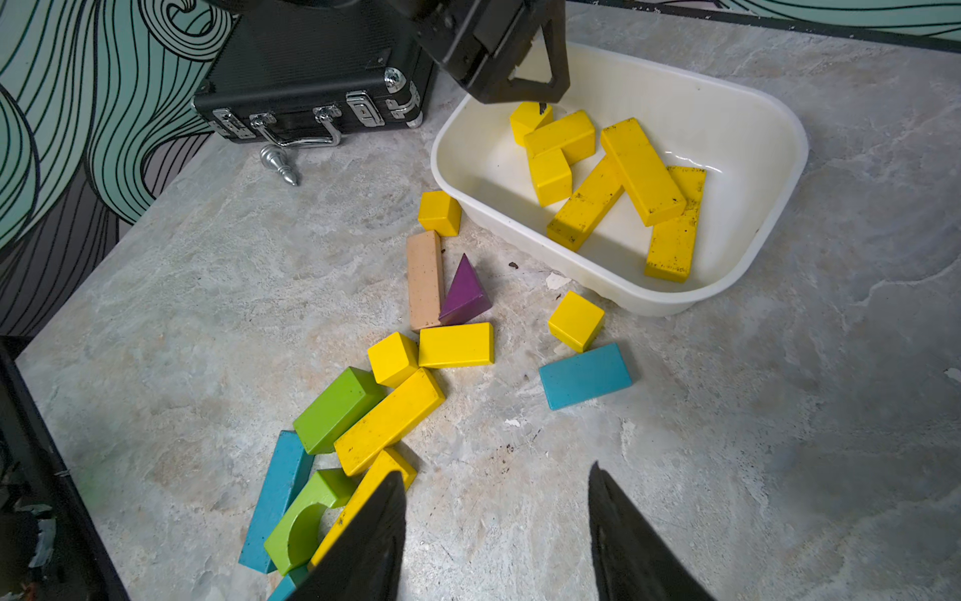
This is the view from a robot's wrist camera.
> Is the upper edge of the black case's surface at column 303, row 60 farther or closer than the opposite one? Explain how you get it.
Normal (right, down, forward): x=-0.27, y=-0.35, z=-0.90
Result: Farther.
